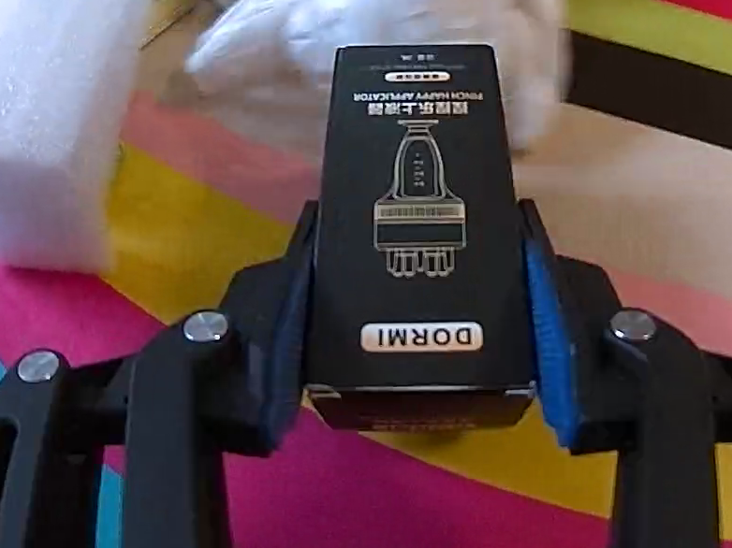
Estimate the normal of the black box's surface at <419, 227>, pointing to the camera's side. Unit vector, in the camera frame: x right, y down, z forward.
[-0.10, -0.42, -0.90]
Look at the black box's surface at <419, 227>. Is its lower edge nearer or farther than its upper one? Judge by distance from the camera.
nearer
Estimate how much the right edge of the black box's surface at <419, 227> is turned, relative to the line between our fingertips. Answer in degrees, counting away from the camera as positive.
-1
